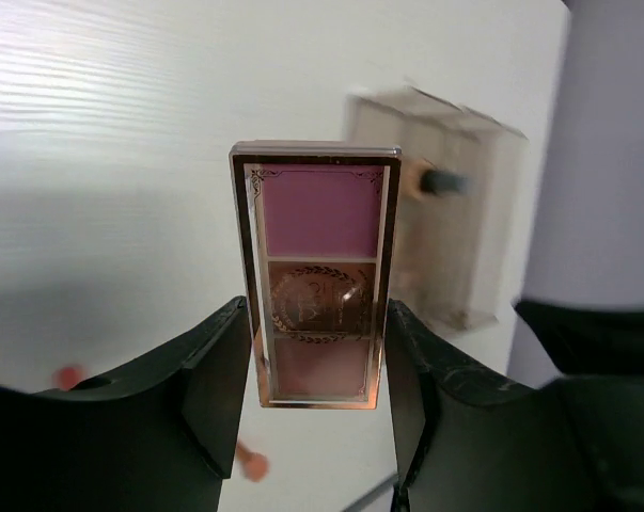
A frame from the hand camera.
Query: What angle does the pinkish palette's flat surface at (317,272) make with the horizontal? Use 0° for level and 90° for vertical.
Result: 45°.
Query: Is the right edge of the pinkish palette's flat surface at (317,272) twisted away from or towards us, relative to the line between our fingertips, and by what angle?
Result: Away from us by 1°.
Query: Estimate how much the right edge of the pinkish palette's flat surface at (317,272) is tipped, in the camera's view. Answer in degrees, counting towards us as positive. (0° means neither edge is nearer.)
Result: 1
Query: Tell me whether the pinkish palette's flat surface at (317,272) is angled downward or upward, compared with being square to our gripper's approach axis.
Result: Upward.
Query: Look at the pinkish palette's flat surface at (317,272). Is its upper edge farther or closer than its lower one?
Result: Closer.
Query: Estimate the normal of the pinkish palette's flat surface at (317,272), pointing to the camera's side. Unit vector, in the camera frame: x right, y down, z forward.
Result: x=-0.01, y=0.49, z=-0.87
